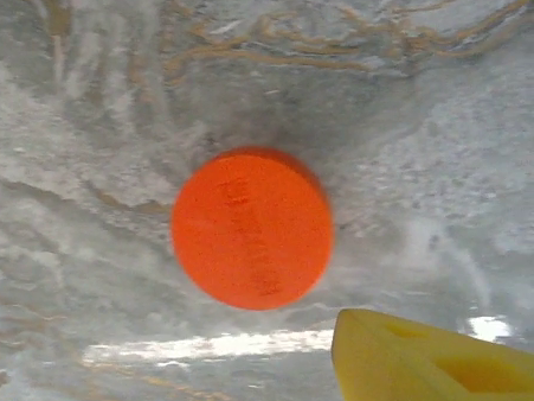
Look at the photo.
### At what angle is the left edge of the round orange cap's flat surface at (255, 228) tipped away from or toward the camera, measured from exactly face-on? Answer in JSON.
{"direction": "away", "degrees": 8}

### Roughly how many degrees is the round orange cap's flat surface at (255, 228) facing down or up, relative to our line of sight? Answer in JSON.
{"direction": "down", "degrees": 18}

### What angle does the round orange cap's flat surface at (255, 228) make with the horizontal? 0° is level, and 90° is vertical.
1°

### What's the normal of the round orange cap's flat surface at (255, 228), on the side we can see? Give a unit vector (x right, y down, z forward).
[-0.11, 0.24, -0.96]

